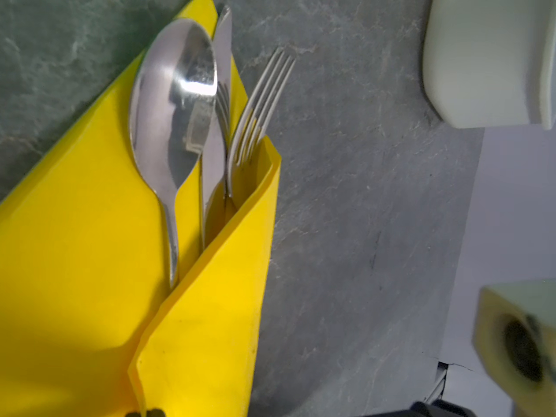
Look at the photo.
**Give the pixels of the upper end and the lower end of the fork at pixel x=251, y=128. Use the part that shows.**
x=287, y=49 and x=221, y=193

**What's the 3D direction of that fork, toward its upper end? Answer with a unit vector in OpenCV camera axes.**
x=0.27, y=-0.77, z=0.58

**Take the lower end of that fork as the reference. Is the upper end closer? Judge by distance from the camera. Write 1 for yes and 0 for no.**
0

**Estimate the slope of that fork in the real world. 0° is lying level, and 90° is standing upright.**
6 degrees

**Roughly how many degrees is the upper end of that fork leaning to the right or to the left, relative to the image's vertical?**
25 degrees to the right

